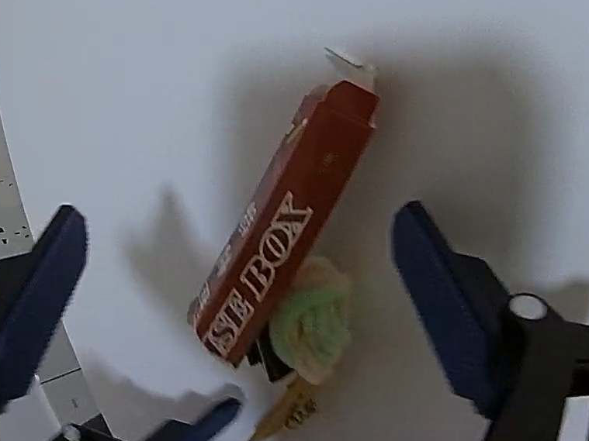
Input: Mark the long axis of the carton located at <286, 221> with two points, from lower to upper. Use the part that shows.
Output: <211, 355> and <355, 82>
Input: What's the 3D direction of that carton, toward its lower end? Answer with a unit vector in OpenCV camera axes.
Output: [-0.44, 0.85, 0.27]
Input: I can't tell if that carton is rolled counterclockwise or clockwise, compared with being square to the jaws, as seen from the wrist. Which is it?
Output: CW
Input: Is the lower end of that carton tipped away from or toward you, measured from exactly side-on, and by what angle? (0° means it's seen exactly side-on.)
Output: away by 18 deg
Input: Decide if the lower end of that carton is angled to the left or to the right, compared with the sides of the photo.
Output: left
